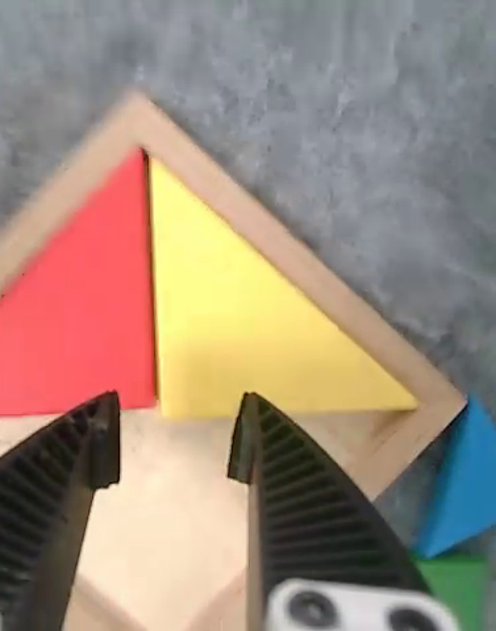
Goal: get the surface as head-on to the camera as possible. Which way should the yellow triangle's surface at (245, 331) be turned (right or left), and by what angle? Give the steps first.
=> Normal (right, down, forward): x=0.20, y=0.06, z=-0.98
Result: Turn it 11° left
